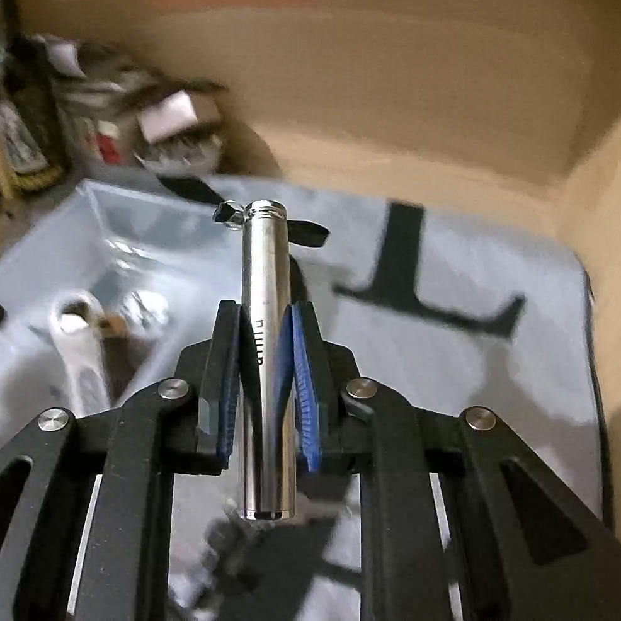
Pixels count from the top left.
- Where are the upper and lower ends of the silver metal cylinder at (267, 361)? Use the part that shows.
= (264, 201) and (269, 520)
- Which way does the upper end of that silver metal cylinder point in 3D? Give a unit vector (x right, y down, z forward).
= [-0.06, -0.94, 0.34]
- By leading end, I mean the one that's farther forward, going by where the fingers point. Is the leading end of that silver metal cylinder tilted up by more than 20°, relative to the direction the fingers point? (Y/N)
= Y
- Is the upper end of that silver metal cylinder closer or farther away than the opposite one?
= farther away
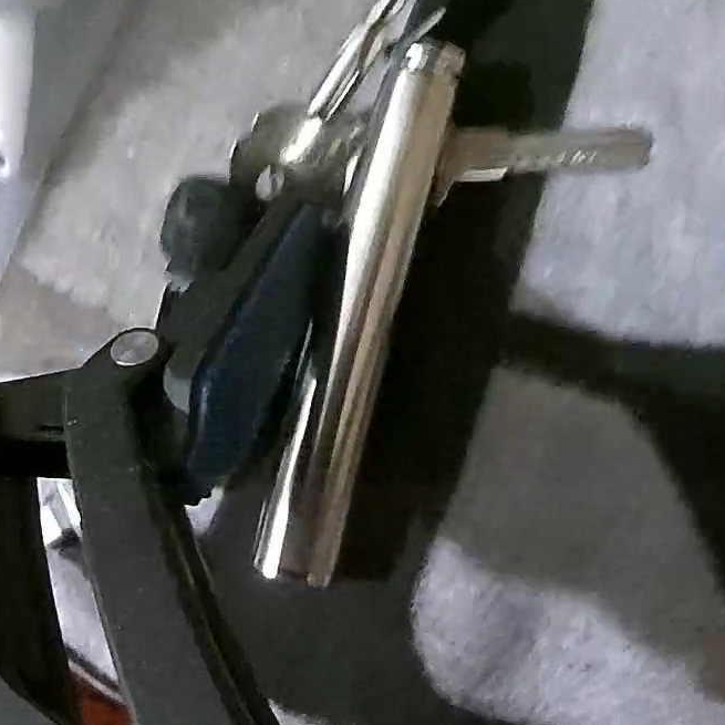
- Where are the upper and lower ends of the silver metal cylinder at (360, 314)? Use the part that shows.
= (439, 41) and (293, 584)
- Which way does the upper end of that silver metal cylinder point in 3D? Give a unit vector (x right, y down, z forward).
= [0.26, -0.96, 0.02]
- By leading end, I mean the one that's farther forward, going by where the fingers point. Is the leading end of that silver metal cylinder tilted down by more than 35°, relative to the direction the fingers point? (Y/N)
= N
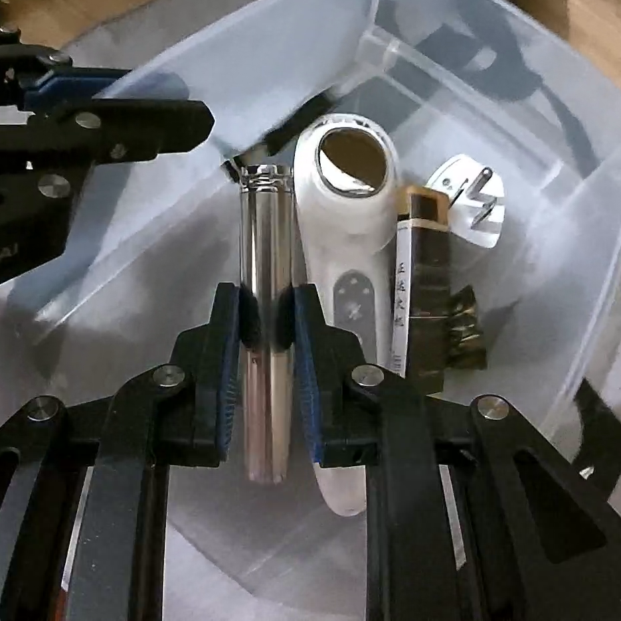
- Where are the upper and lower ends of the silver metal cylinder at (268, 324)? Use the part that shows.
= (266, 164) and (269, 483)
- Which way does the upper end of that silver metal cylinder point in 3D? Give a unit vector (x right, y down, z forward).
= [-0.01, -0.99, -0.16]
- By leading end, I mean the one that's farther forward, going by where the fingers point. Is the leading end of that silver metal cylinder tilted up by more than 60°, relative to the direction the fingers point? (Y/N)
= Y
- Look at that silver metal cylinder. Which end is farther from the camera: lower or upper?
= lower
